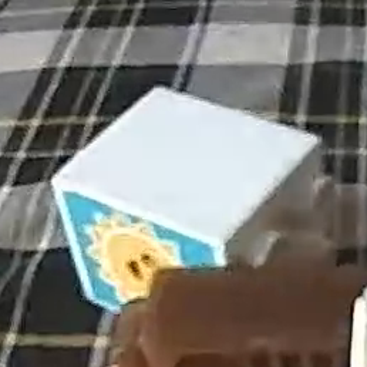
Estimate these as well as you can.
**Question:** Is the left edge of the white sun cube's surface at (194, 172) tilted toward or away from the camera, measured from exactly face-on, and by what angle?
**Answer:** 11° away from the camera

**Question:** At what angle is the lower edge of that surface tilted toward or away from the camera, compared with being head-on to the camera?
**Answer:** 50° toward the camera

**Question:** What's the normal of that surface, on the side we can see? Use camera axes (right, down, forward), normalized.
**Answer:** (-0.13, -0.75, -0.64)

